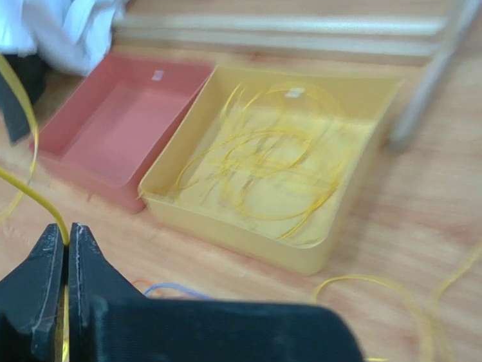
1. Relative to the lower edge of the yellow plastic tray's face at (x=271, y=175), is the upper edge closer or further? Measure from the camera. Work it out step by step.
Normal (right, down, forward): (-0.14, -0.60, -0.79)
Result: Further.
